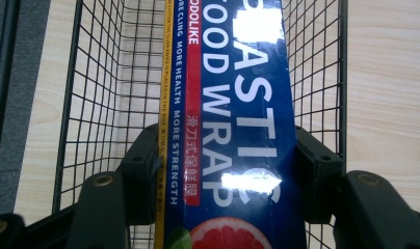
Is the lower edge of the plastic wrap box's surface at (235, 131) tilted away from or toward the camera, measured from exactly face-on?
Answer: Toward the camera
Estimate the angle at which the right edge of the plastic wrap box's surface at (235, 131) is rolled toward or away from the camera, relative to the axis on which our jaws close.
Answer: 6 degrees away from the camera
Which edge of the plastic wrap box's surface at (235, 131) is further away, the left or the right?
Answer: The right edge
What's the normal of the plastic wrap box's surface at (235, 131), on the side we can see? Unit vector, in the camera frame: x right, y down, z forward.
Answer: x=0.14, y=-0.26, z=-0.96
